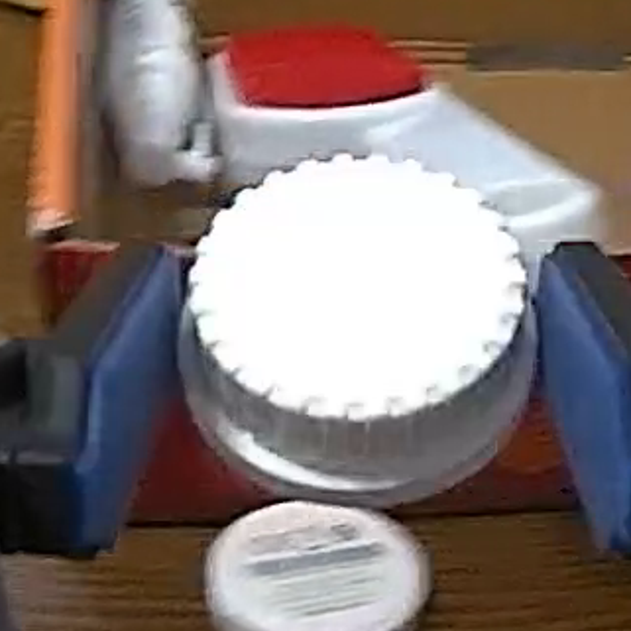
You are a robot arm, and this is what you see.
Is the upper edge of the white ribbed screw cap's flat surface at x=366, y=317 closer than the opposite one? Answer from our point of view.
no

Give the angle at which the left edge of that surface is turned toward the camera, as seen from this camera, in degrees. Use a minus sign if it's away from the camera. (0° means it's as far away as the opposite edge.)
-2

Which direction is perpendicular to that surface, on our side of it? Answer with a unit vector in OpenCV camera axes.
(-0.05, -0.63, -0.78)

